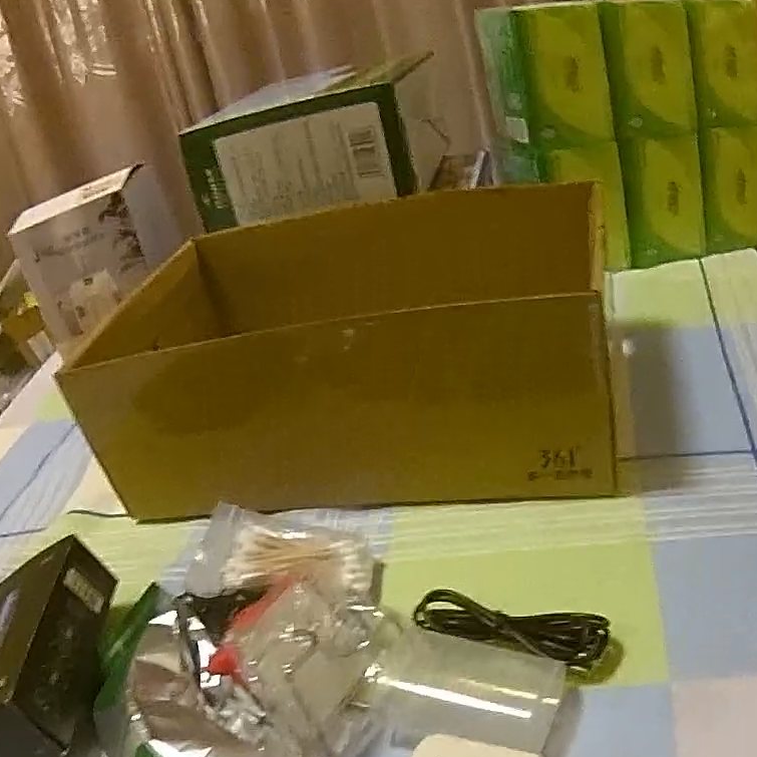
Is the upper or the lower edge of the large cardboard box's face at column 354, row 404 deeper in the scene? The lower edge
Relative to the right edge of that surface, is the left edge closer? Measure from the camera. No
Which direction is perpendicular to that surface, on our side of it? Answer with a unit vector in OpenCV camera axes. x=-0.21, y=0.53, z=-0.82
